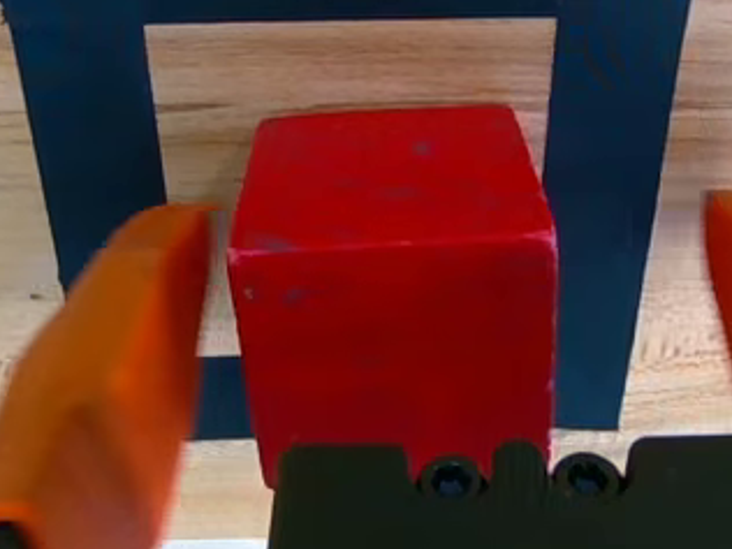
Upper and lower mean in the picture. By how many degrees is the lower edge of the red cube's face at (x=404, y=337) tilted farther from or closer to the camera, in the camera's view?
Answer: 36 deg farther from the camera.
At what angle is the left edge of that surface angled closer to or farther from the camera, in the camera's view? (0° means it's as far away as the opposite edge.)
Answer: 2 deg closer to the camera.
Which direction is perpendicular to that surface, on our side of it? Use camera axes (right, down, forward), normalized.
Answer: [0.00, 0.53, -0.85]
